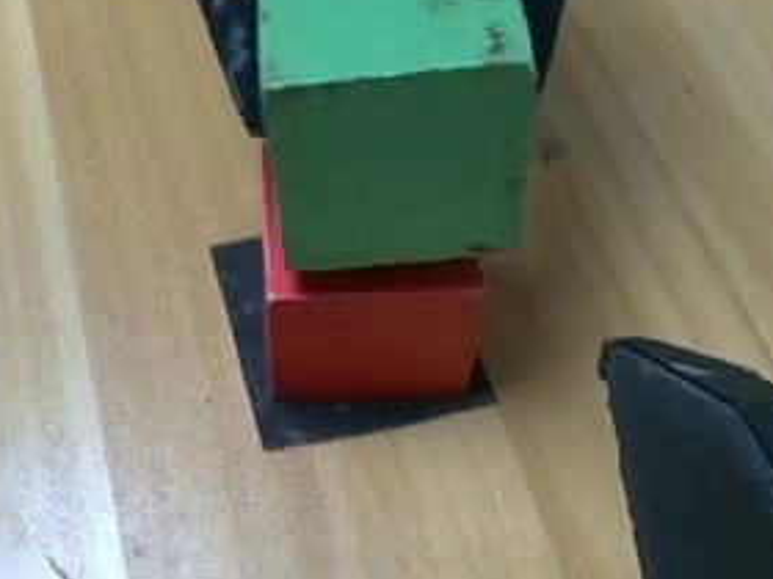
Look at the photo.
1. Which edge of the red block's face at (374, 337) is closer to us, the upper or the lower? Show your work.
Normal (right, down, forward): [0.09, 0.80, -0.60]
Result: The upper edge
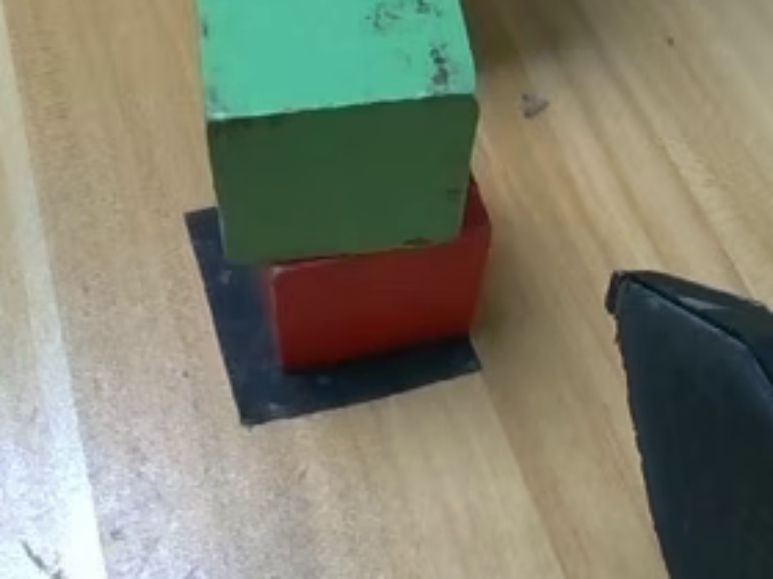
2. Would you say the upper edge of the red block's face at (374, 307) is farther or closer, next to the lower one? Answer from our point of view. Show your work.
Normal (right, down, forward): [0.23, 0.82, -0.53]
Result: Closer
